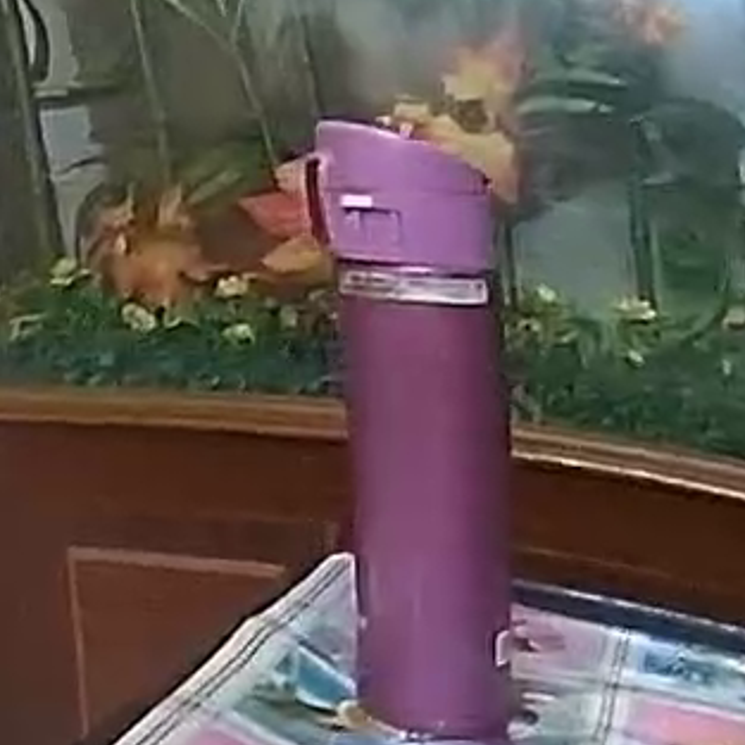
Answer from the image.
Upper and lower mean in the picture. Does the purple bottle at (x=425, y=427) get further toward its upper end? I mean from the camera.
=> no
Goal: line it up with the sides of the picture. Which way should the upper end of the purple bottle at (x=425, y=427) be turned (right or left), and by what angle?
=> turn it right by 3 degrees
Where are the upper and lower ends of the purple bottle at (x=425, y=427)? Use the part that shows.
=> (x=393, y=122) and (x=427, y=735)
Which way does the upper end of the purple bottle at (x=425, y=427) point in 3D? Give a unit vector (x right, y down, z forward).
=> [-0.01, -0.99, -0.14]
